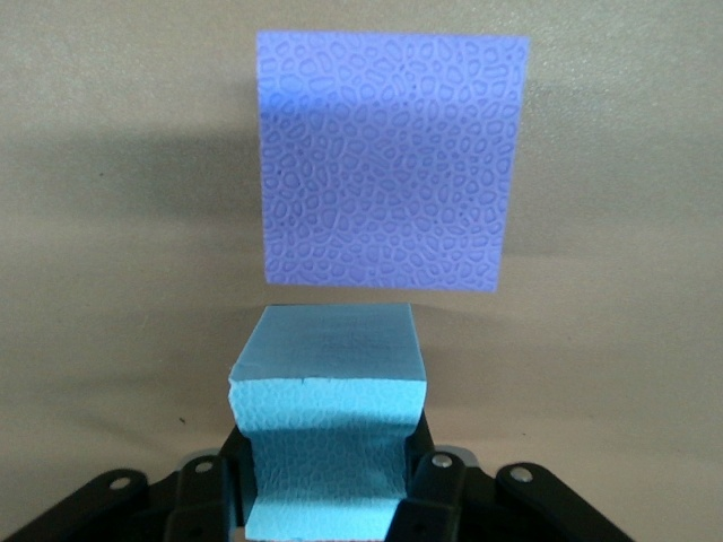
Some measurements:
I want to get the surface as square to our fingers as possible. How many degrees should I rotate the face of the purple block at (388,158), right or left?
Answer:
Turn it right by 2 degrees
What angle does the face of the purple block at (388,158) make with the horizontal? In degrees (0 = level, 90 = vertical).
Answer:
1 degree
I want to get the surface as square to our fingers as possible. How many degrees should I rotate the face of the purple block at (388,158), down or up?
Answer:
Turn it up by 11 degrees
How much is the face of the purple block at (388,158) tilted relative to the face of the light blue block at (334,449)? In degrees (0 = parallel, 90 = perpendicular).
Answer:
3 degrees
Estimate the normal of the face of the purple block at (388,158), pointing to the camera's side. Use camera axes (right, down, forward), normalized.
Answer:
x=-0.03, y=0.29, z=-0.96
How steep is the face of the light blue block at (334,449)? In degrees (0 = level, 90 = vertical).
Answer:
4 degrees
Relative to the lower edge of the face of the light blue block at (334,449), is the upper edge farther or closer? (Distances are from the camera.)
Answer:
Closer
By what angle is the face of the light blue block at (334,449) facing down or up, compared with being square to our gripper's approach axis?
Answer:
Down by 10 degrees
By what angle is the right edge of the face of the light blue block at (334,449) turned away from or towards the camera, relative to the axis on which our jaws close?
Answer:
0 degrees
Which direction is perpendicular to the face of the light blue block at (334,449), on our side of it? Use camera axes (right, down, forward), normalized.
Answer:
x=0.01, y=0.28, z=-0.96
